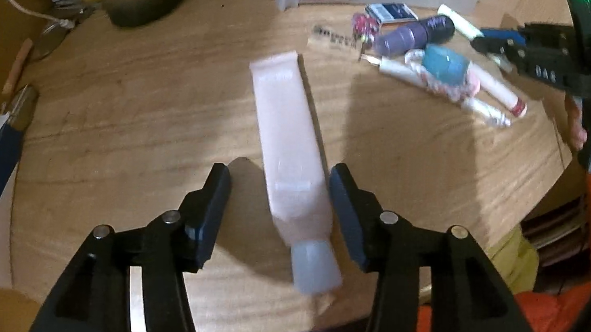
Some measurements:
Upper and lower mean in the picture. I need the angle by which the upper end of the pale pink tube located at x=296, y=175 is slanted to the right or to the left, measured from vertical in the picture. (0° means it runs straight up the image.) Left by 10 deg.
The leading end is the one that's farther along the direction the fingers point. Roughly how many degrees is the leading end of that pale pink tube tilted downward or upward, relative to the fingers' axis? Up by 42 deg.
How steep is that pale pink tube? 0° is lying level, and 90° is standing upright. 0 deg.
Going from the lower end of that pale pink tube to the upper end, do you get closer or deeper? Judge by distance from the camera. Deeper.
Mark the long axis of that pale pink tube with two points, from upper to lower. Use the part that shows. x=274, y=54 and x=316, y=295
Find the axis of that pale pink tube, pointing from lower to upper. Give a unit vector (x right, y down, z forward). (-0.17, -0.93, 0.32)
